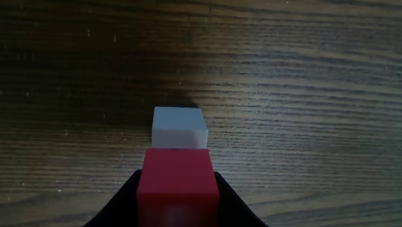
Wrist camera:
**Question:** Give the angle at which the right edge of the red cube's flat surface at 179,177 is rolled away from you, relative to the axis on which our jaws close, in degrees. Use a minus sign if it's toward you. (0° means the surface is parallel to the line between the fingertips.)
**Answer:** 3

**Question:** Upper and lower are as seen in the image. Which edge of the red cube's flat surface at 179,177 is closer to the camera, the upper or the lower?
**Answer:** the lower edge

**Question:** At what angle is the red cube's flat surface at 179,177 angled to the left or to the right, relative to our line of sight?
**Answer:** to the right by 4 degrees

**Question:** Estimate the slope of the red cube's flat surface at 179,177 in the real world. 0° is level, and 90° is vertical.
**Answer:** 86 degrees

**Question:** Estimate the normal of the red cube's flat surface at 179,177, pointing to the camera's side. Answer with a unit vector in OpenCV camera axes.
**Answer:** x=0.09, y=-0.90, z=-0.43

